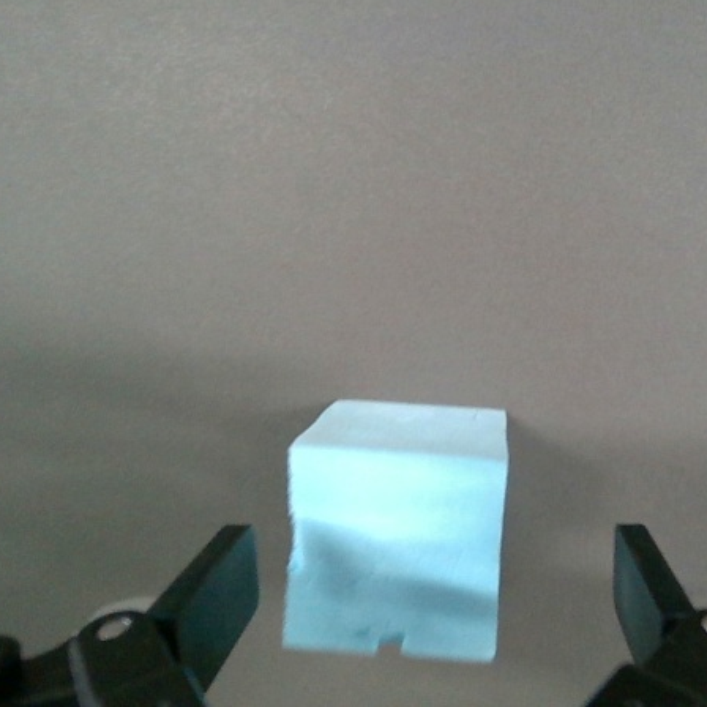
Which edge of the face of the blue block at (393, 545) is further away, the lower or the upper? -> the lower edge
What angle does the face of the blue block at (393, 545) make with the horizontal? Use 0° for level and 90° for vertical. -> 2°
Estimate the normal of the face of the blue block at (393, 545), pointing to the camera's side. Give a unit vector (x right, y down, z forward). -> x=-0.18, y=0.10, z=-0.98
